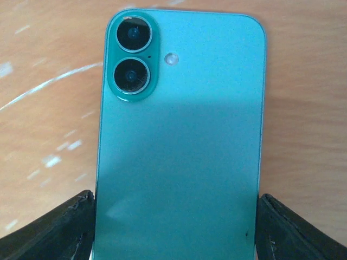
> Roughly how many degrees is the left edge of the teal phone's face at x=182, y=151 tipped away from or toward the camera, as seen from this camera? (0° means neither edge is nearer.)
3° toward the camera
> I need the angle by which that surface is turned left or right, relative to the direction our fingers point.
2° right
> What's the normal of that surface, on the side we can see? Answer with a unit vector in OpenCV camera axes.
x=0.01, y=-0.03, z=-1.00
